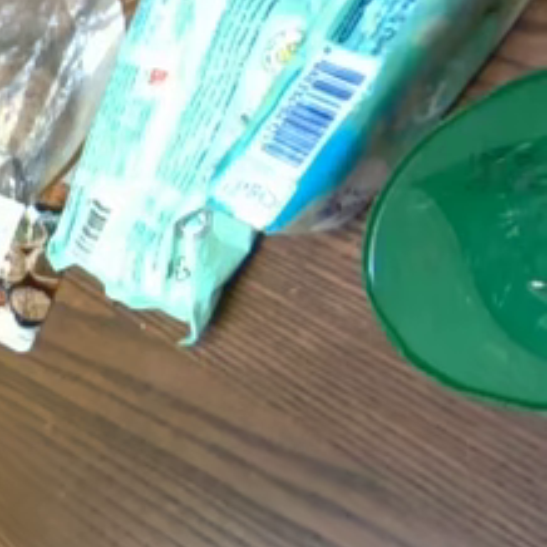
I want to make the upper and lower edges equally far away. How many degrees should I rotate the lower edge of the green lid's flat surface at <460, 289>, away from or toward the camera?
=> Turn it away from the camera by 4°
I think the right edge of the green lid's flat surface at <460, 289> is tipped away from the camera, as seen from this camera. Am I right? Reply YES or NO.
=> NO
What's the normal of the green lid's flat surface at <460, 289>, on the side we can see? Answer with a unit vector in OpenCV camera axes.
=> (-0.44, -0.09, -0.89)
